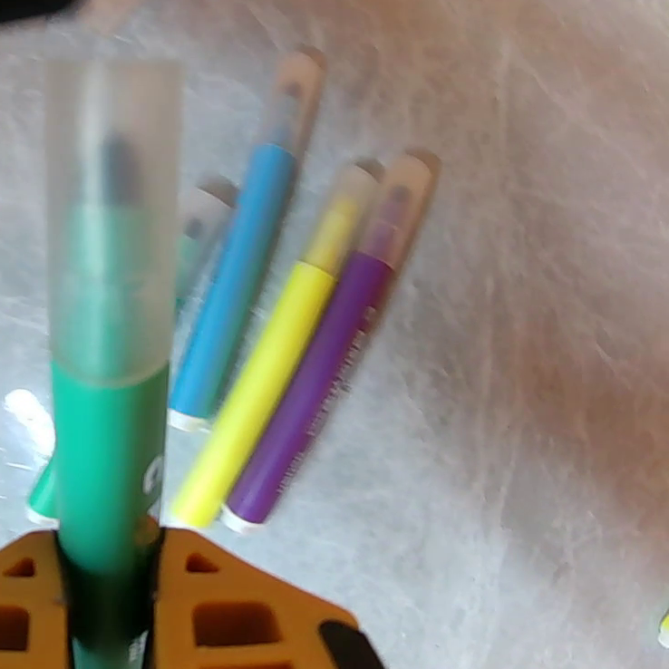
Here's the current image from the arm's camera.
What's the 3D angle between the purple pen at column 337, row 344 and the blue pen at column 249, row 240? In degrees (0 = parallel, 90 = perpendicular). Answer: 8 degrees
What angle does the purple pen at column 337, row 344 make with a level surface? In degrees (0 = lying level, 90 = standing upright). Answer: 6 degrees
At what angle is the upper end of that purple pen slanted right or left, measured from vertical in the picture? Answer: right by 26 degrees
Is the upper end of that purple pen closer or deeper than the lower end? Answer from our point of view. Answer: deeper
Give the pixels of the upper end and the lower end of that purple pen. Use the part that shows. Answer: column 419, row 149 and column 233, row 529
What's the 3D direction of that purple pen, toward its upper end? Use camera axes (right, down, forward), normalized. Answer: (0.43, -0.89, 0.15)
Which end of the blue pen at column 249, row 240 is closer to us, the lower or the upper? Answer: lower
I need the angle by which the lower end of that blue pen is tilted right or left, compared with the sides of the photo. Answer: left by 18 degrees
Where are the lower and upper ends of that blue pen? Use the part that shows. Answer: column 180, row 429 and column 307, row 48
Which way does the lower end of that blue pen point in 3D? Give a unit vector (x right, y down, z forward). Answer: (-0.30, 0.94, -0.14)
